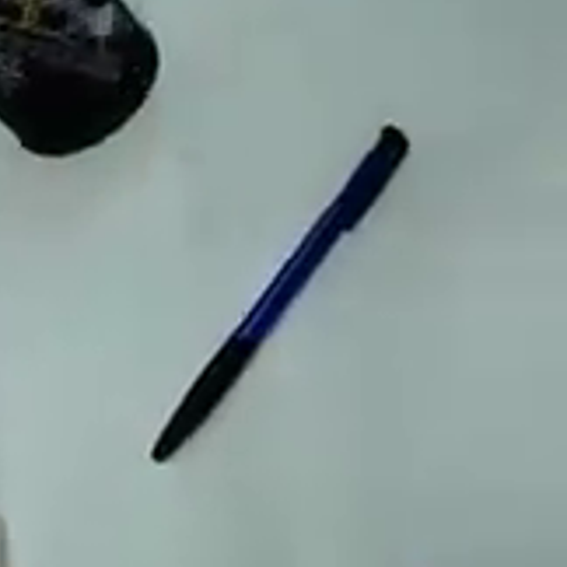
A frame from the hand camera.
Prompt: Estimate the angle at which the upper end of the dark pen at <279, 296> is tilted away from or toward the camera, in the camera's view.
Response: 8 degrees away

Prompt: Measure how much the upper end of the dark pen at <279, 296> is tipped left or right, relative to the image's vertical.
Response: 38 degrees right

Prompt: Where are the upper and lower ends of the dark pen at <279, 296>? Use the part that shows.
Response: <402, 131> and <152, 457>

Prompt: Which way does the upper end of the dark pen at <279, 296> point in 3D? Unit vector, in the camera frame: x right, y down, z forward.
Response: [0.60, -0.79, 0.14]

